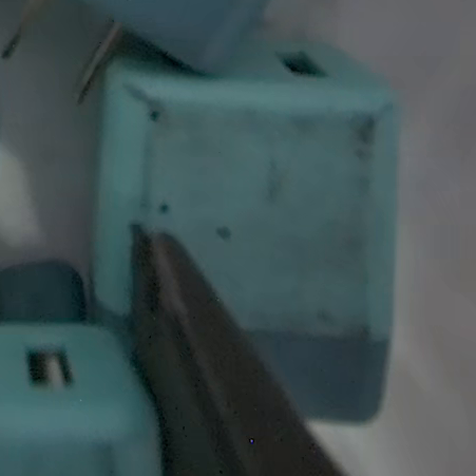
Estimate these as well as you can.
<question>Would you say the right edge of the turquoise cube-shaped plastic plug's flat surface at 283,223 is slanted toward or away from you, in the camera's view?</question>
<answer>away from me</answer>
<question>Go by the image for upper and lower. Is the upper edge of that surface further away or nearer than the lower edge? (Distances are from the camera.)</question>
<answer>nearer</answer>
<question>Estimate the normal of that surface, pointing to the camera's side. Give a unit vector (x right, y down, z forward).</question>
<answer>[0.29, 0.40, -0.87]</answer>
